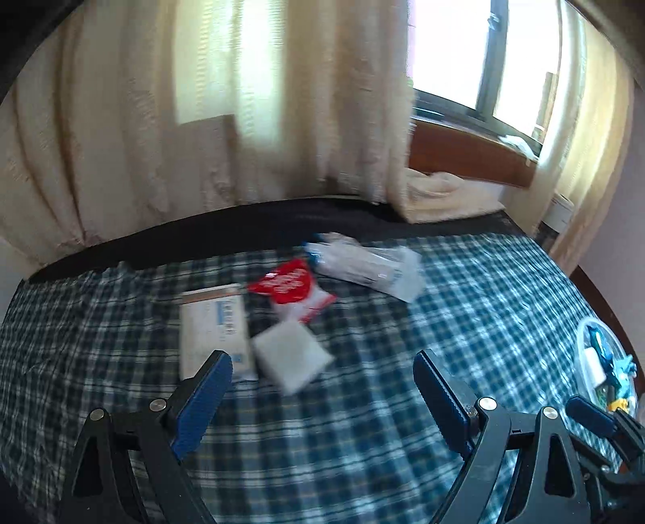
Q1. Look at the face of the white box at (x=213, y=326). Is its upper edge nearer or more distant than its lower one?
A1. More distant.

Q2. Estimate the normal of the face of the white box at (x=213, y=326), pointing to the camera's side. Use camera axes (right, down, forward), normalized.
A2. x=0.10, y=-0.77, z=-0.64

